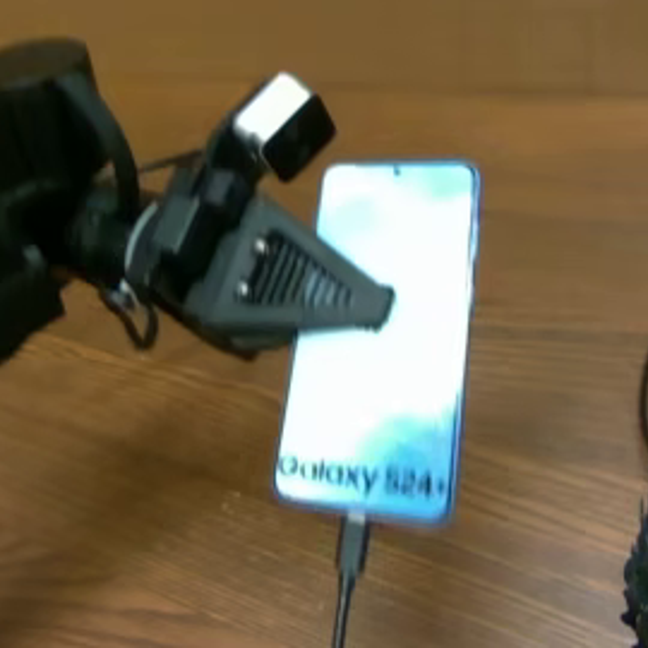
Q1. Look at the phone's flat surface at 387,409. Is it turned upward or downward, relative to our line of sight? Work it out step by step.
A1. Normal (right, down, forward): x=-0.34, y=-0.28, z=-0.90
Result: Upward.

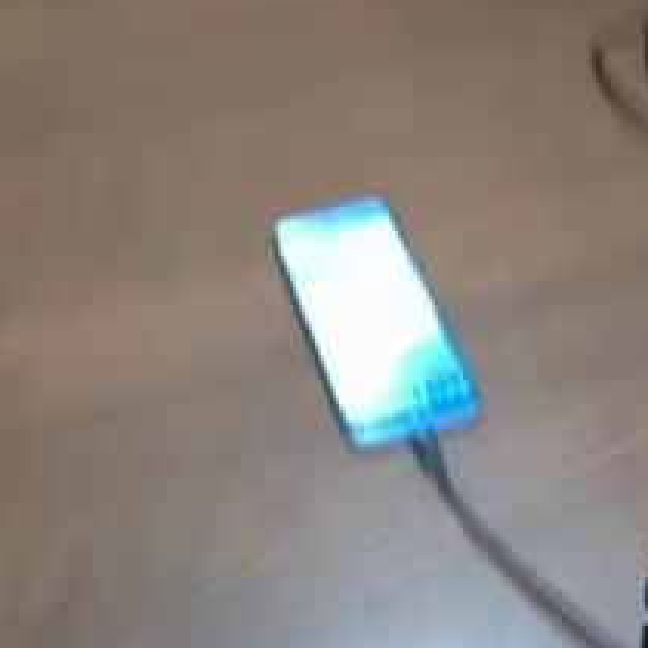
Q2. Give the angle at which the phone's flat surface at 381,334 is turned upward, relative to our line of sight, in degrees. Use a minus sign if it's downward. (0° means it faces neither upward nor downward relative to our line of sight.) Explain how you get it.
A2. Normal (right, down, forward): x=-0.02, y=-0.61, z=-0.79
Result: 37

